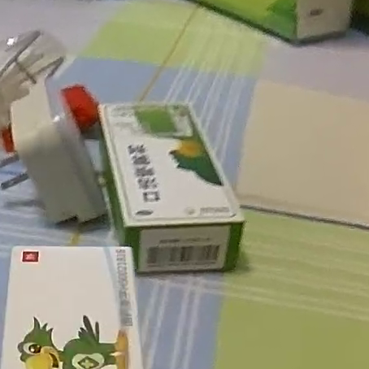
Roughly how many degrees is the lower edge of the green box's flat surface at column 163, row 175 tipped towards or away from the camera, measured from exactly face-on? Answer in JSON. {"direction": "towards", "degrees": 56}
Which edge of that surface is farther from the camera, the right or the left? right
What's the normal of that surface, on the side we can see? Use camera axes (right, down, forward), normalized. x=0.10, y=-0.82, z=-0.57
